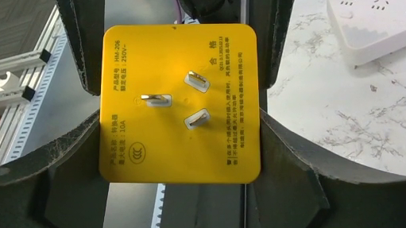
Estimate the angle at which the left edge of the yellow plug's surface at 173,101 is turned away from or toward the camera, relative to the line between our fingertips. 2° away.
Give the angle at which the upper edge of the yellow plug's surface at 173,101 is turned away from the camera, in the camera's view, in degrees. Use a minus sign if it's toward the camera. 4
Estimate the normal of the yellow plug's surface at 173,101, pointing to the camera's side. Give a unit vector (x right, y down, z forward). [0.01, -0.03, -1.00]
